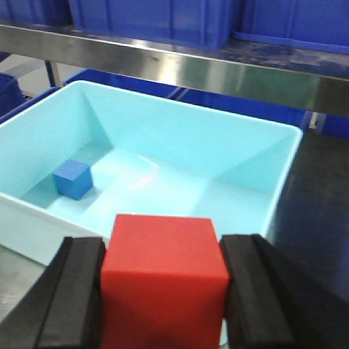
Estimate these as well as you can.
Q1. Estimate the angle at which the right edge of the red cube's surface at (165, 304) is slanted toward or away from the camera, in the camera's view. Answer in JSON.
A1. {"direction": "away", "degrees": 1}

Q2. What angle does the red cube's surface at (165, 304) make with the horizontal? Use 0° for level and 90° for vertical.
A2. 74°

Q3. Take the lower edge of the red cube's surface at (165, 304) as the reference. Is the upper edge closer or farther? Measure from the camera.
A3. closer

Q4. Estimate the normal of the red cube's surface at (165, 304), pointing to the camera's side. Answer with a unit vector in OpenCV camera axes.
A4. [0.04, 0.39, -0.92]

